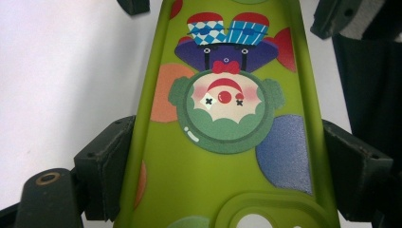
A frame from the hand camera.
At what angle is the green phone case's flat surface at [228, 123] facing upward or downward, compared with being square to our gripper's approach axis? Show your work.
Normal (right, down, forward): x=-0.07, y=-0.38, z=-0.92
Fingers: x=0.00, y=-0.30, z=0.95
Result: 40° up.

